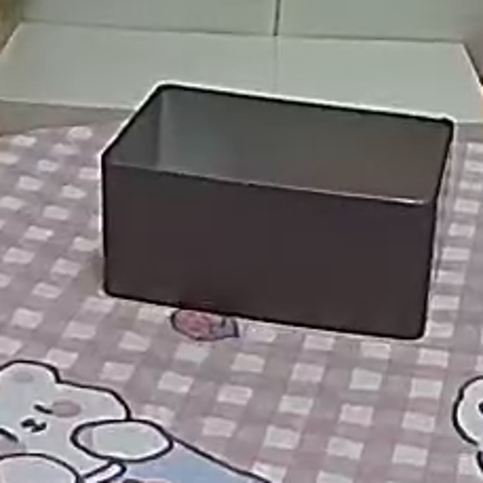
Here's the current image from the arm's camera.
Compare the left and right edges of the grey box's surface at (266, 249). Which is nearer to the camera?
Right
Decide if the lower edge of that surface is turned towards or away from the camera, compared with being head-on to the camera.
Away
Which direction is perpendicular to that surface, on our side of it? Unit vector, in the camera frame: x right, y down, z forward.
x=-0.22, y=0.45, z=-0.86
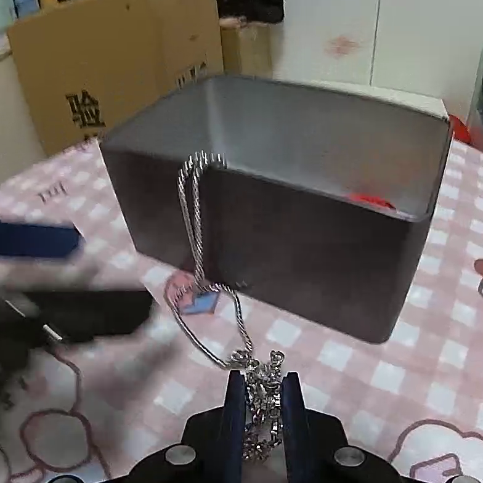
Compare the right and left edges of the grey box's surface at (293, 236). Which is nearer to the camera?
Right
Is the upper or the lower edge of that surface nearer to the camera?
Upper
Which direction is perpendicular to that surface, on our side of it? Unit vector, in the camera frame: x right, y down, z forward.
x=-0.50, y=0.61, z=-0.62
